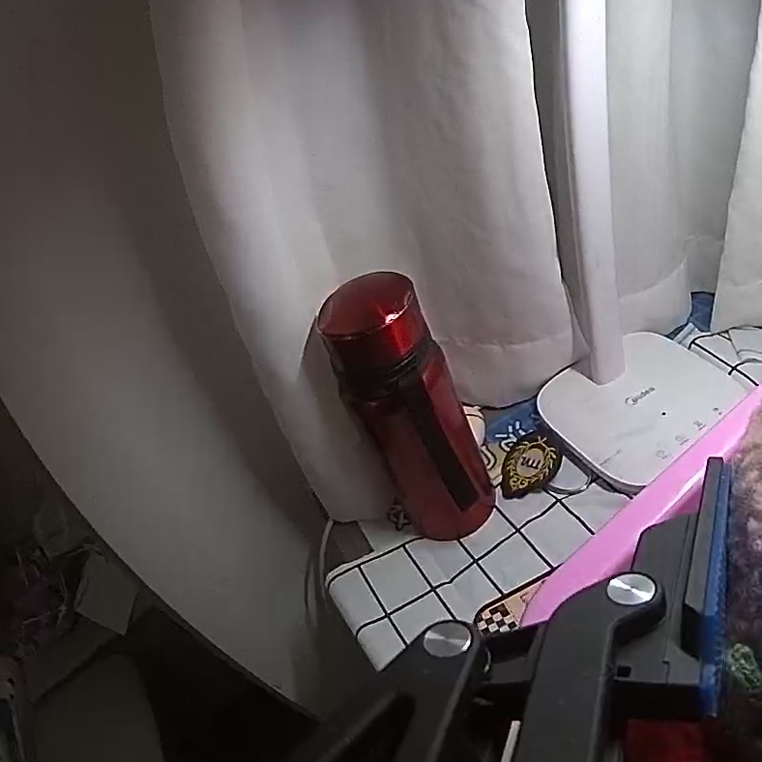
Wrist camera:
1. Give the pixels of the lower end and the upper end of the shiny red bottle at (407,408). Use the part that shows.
(467,534) and (358,276)
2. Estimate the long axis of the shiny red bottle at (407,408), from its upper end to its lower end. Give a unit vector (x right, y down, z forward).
[0.35, 0.80, 0.49]
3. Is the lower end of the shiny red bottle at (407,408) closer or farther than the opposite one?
Farther
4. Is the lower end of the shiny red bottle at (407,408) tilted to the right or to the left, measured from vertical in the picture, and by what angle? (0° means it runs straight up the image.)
To the right by 23°
